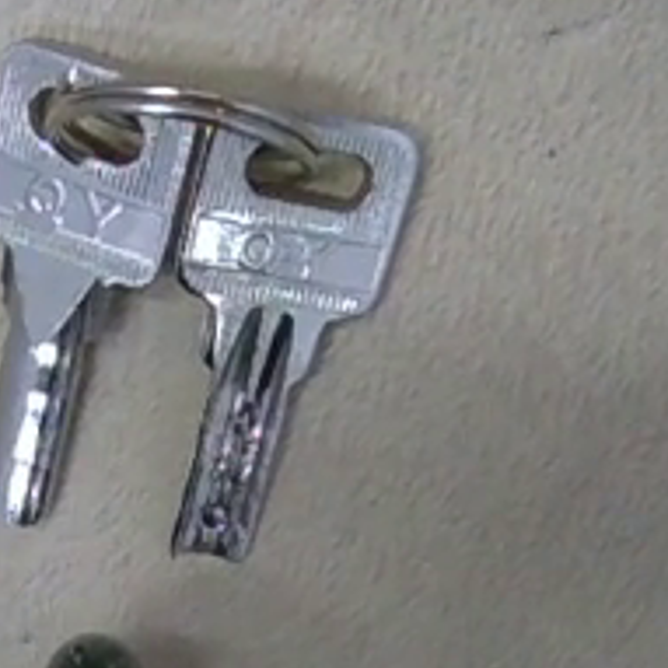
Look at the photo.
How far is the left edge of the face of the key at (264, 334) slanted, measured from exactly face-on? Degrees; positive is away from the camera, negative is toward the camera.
-8
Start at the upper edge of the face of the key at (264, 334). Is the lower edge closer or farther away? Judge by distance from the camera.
Farther away.
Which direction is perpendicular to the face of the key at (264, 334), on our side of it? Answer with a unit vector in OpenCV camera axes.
x=0.16, y=0.37, z=-0.91
